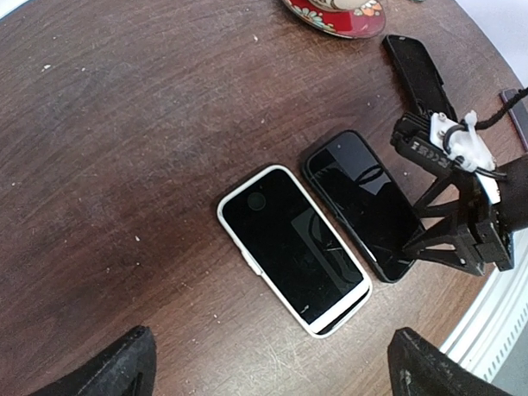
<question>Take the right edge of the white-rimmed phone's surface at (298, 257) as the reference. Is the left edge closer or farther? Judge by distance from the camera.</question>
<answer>closer</answer>
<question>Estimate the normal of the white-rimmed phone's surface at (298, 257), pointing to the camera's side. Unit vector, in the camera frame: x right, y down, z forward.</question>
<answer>(0.17, -0.21, -0.96)</answer>
